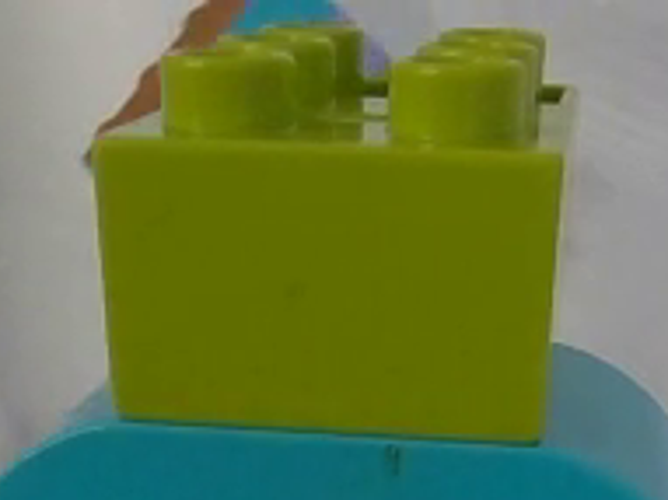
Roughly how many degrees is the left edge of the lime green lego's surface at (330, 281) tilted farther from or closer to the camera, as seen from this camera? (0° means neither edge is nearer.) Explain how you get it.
Normal (right, down, forward): [-0.17, 0.16, -0.97]
Result: farther by 10 deg
